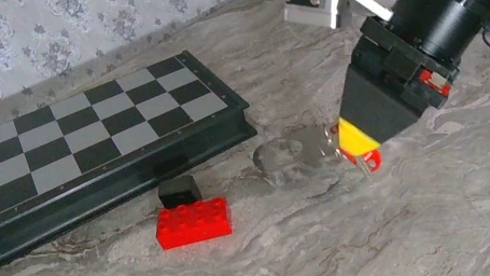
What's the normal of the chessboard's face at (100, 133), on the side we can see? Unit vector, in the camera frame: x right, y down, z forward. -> x=-0.23, y=-0.76, z=-0.61
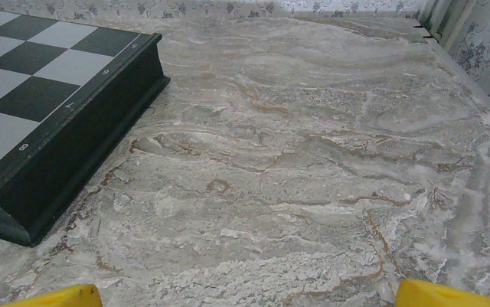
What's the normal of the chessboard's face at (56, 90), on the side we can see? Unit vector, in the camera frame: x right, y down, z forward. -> x=0.01, y=-0.70, z=-0.71
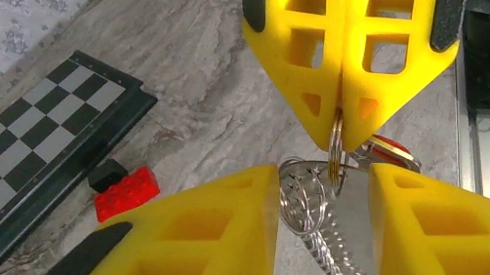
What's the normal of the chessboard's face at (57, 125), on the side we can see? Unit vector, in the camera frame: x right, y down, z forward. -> x=-0.36, y=-0.52, z=-0.78
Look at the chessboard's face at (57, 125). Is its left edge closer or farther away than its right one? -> farther away
